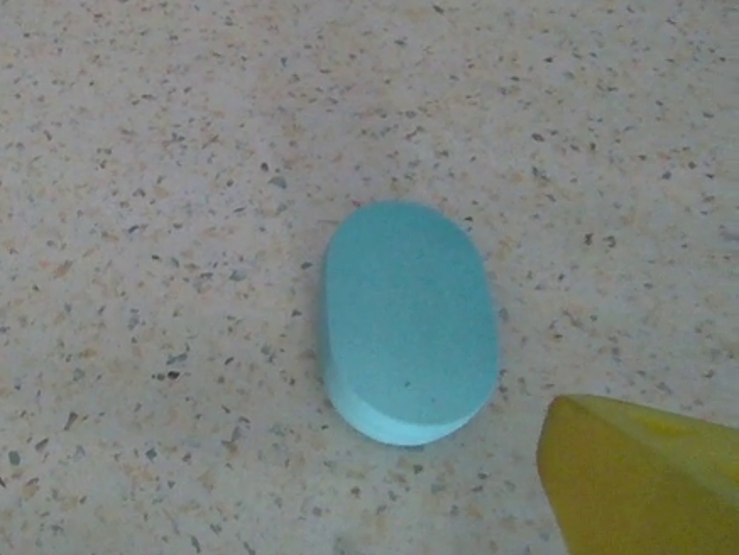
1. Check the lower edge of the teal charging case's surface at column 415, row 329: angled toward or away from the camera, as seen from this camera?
toward
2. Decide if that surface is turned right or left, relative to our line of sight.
right
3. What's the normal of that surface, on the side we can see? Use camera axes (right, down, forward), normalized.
(0.22, -0.45, -0.86)
